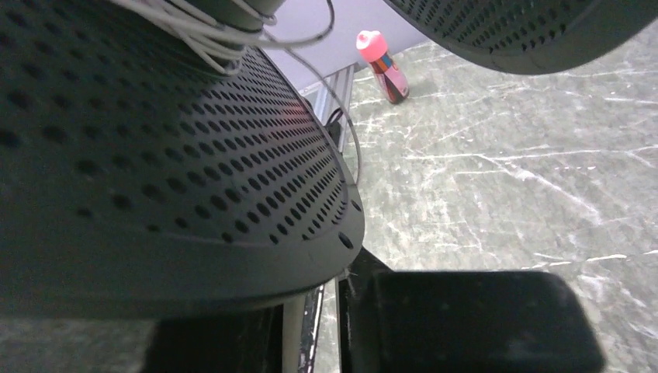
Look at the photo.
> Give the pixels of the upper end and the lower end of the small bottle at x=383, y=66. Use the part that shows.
x=362, y=30 and x=403, y=100
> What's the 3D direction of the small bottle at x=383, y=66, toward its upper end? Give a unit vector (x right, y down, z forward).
[-0.55, -0.56, -0.61]
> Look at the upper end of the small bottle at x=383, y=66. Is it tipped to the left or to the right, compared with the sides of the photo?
Left.
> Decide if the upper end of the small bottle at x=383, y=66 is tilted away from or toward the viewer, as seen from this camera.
Toward.
